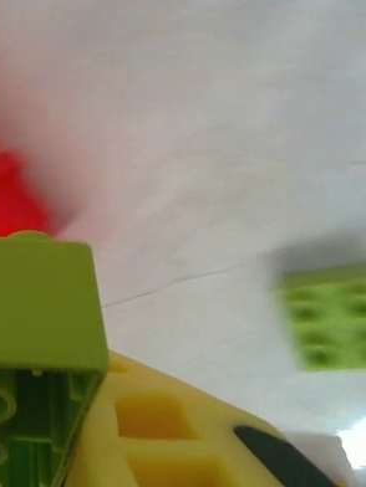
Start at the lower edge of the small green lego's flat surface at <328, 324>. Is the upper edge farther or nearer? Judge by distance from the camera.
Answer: Nearer.
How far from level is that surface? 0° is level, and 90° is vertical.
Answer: 2 degrees.
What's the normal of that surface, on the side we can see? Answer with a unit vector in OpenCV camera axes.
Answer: [-0.21, 0.24, -0.95]
